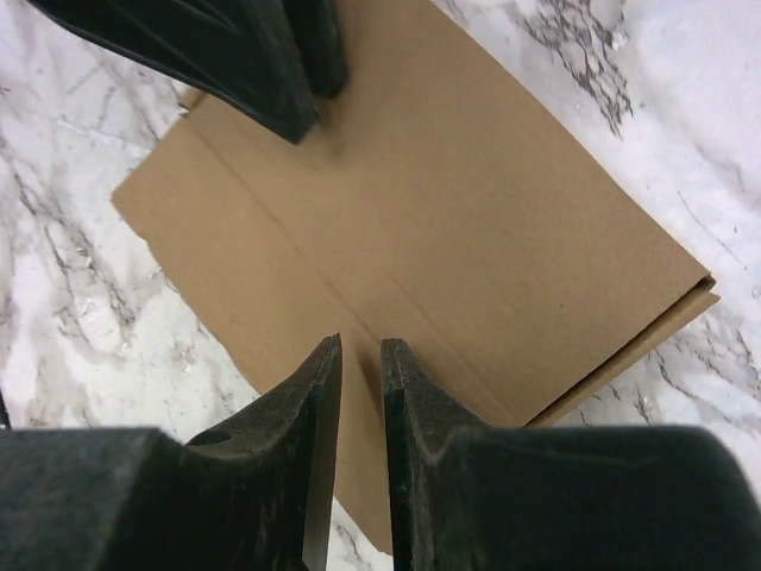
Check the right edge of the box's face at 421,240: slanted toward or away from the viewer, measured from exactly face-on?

Toward the viewer.

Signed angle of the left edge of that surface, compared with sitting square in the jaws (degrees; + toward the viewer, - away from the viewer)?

-17

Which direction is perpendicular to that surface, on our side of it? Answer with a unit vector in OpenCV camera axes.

[-0.28, -0.02, -0.96]

